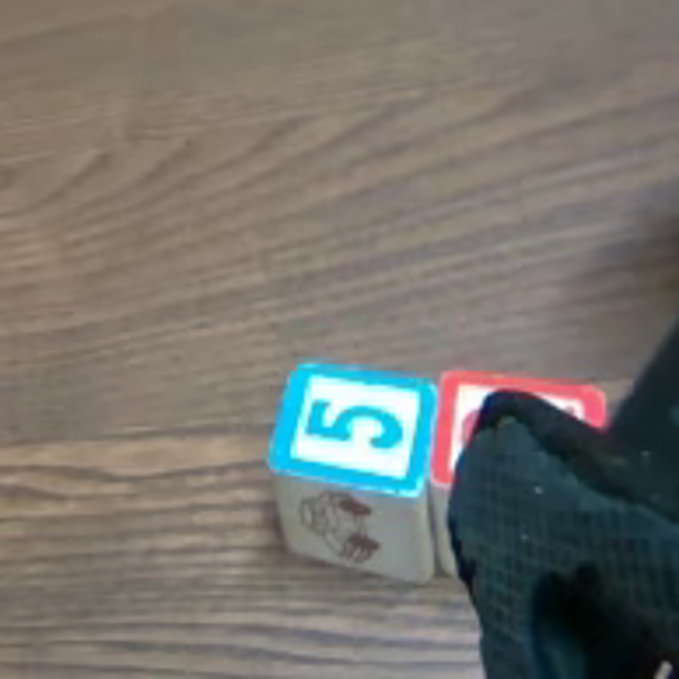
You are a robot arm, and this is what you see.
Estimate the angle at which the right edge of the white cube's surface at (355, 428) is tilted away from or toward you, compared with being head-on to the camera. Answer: toward by 6°
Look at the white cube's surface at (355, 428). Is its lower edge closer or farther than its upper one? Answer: closer
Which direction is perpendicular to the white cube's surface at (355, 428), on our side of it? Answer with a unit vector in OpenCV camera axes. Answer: x=-0.09, y=-0.68, z=-0.73
